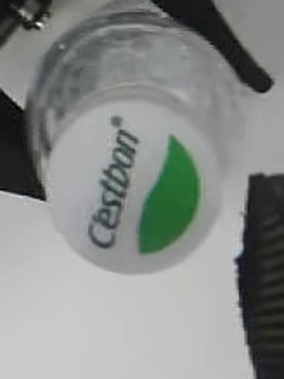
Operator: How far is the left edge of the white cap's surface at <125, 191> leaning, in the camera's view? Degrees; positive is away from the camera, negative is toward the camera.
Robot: 1
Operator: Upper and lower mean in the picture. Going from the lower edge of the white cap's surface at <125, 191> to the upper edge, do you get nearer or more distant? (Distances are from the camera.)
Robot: nearer
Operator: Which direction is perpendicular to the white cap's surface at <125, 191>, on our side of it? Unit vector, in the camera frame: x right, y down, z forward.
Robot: (0.00, 0.19, -0.98)
